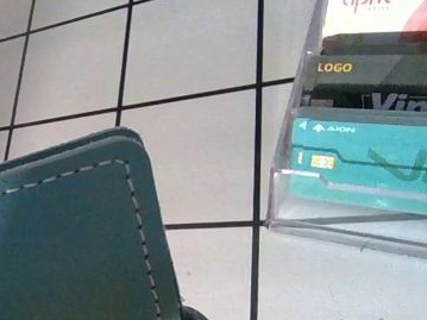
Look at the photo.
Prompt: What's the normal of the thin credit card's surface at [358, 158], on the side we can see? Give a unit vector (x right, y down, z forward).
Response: (-0.30, 0.61, -0.73)

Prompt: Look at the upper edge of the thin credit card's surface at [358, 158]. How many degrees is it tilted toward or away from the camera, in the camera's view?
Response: 38 deg toward.

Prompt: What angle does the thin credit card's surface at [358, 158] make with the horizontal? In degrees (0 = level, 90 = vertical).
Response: 67 deg.

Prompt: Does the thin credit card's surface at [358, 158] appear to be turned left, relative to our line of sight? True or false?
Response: True.

